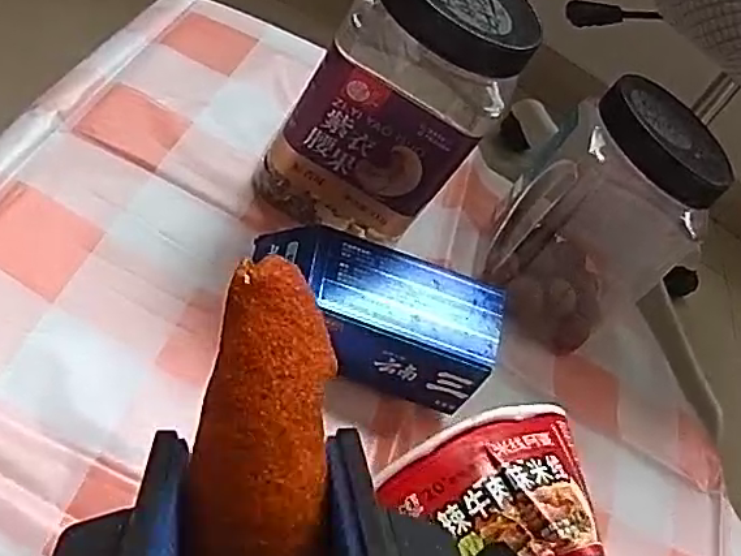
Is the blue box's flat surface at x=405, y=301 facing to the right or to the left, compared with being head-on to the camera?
right
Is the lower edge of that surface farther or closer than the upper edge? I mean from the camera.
closer
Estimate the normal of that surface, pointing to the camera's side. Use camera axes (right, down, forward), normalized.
x=0.38, y=-0.58, z=-0.72
